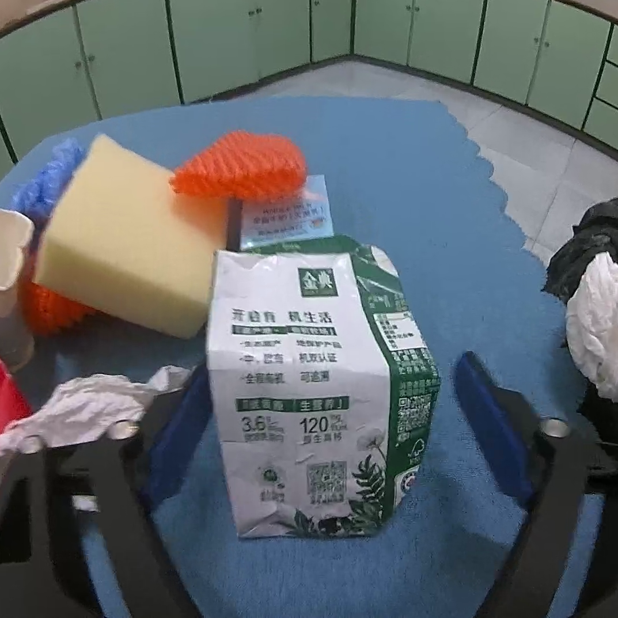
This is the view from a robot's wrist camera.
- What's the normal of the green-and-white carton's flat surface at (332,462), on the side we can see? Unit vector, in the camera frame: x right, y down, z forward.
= x=0.06, y=0.24, z=-0.97
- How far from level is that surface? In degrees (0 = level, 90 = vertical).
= 50°
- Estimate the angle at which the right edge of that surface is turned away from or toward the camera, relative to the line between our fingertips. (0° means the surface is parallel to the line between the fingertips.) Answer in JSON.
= {"direction": "away", "degrees": 7}
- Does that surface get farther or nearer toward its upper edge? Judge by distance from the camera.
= nearer
